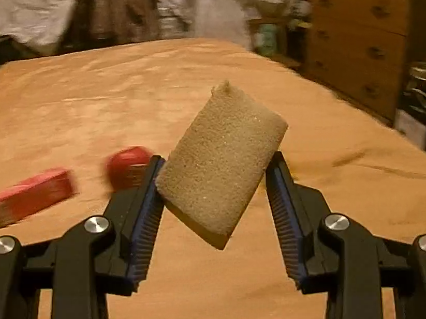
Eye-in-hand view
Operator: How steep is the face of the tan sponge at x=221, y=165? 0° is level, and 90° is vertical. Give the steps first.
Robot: Normal (right, down, forward): x=-0.06, y=-0.41, z=-0.91
Up: x=-0.04, y=-0.84, z=-0.54
Result: 33 deg.
